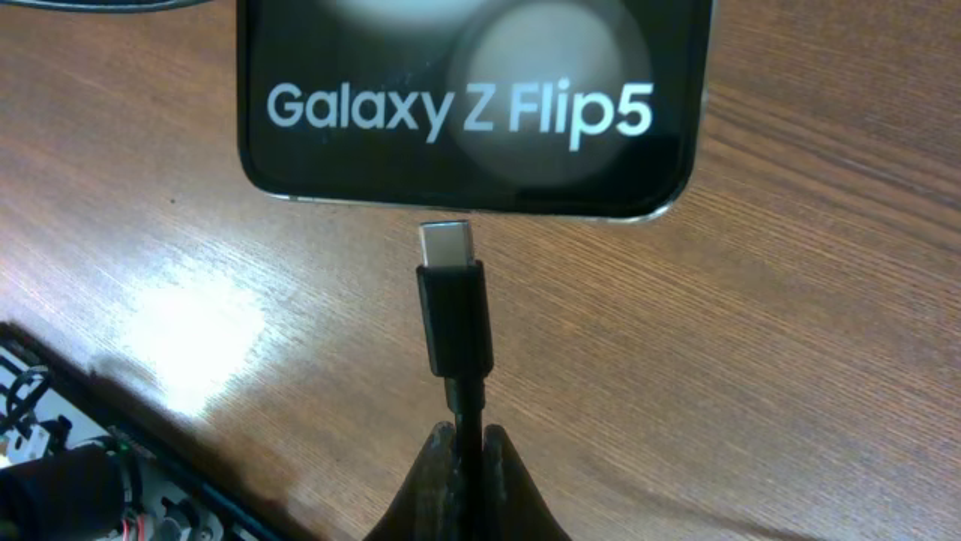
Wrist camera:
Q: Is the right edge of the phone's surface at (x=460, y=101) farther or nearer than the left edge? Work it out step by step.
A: Normal (right, down, forward): (-0.21, 0.17, -0.96)
Result: Nearer.
